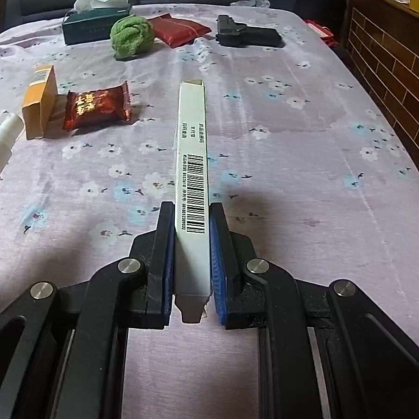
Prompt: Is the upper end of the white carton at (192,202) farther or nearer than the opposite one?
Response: farther

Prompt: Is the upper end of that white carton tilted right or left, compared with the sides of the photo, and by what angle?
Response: left by 1°

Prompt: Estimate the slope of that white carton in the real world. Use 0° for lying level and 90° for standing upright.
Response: 12°

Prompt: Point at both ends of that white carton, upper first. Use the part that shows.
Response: (190,80) and (193,322)

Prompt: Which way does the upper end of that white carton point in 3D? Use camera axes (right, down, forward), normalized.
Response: x=-0.04, y=-0.91, z=0.42

